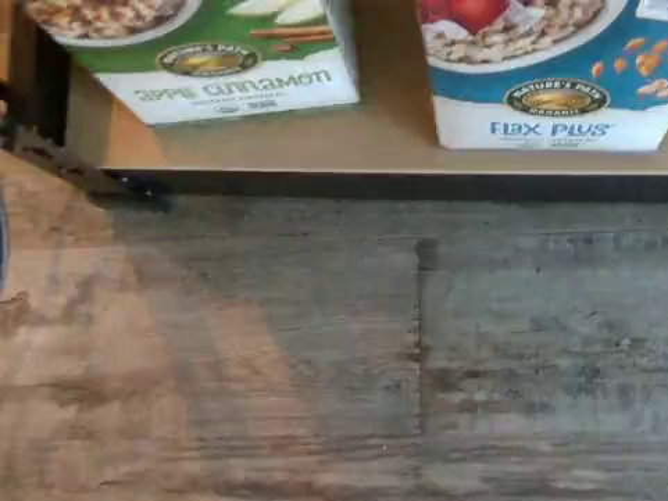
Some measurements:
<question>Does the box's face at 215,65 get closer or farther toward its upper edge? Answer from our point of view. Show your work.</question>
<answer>Normal (right, down, forward): x=0.08, y=0.97, z=-0.22
Result: closer</answer>
